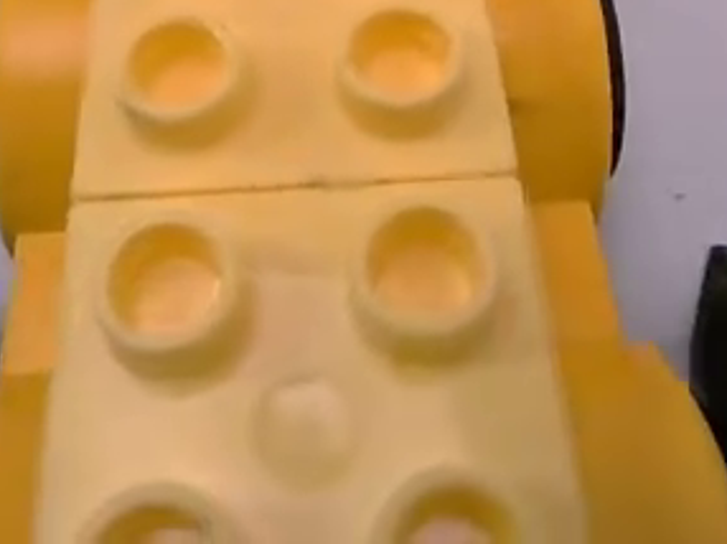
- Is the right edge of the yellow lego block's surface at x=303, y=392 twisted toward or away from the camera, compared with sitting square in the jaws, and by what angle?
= 1 degree toward the camera
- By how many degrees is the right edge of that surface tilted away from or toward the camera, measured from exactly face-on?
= 3 degrees toward the camera
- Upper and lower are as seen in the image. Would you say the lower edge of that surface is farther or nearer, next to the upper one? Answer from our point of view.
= nearer
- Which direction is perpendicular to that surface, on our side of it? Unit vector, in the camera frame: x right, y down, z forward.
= (-0.01, -0.32, -0.95)
